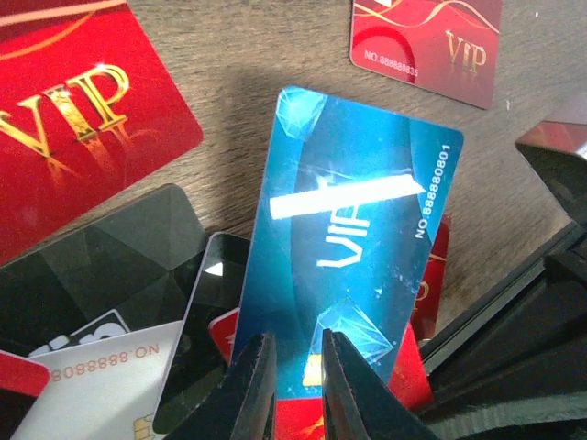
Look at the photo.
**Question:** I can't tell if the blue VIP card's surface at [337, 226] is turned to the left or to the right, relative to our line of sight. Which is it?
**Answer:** Right

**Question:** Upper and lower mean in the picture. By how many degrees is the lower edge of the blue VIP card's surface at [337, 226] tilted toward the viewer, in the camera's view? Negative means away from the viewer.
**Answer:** -18

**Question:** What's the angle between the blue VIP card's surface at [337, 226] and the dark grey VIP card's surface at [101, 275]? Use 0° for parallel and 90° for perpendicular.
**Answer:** 21 degrees

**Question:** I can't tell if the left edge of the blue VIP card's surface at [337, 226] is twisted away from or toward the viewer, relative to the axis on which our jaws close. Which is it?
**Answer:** Toward

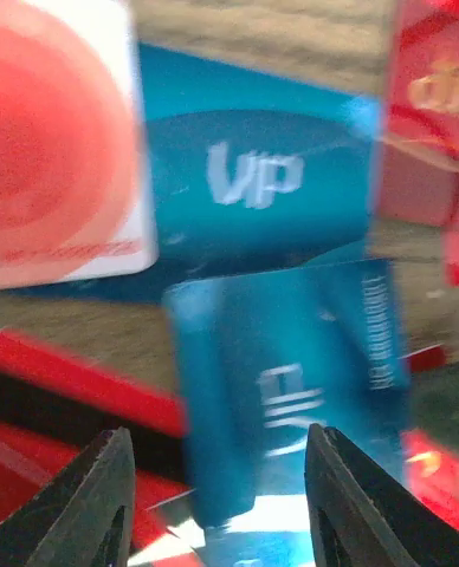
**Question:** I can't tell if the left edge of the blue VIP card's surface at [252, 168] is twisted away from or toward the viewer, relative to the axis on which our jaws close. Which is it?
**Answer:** Toward

